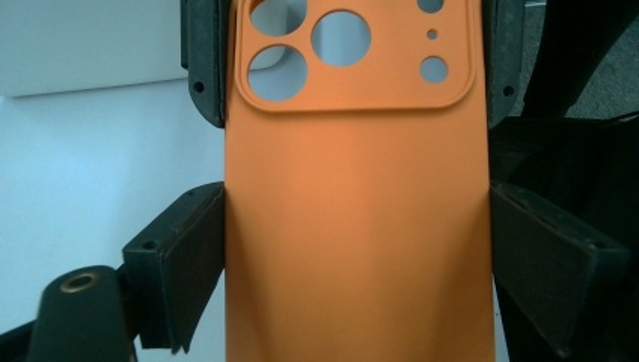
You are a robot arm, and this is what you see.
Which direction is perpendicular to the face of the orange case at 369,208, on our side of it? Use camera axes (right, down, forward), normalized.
(-0.01, -0.07, -1.00)

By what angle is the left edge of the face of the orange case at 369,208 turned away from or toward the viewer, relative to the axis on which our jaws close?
1° away

